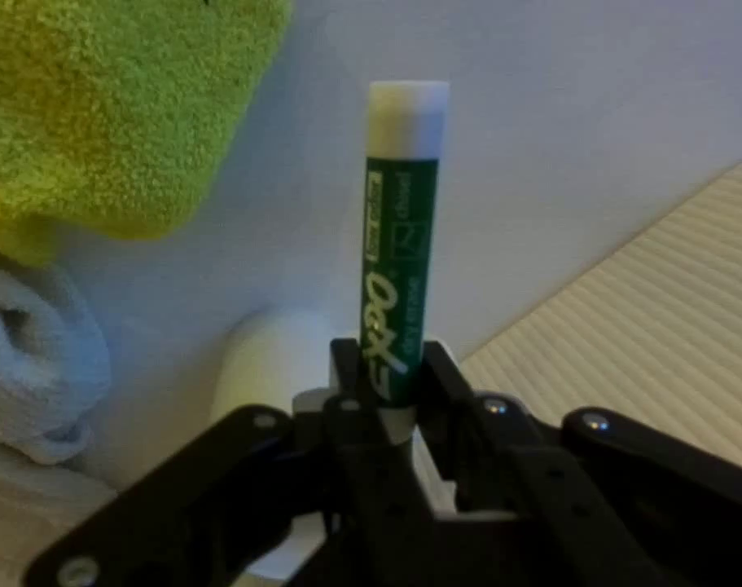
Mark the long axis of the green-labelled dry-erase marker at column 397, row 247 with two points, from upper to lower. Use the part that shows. column 409, row 80 and column 386, row 405
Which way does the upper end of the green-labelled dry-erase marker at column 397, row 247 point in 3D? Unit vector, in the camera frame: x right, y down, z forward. (0.04, -0.89, -0.46)
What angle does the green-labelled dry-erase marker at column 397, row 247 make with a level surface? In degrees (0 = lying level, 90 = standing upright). 0°
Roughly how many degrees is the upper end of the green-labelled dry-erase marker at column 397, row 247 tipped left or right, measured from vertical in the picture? right by 4°
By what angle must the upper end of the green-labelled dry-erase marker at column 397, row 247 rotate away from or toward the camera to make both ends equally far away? turn it away from the camera by 24°
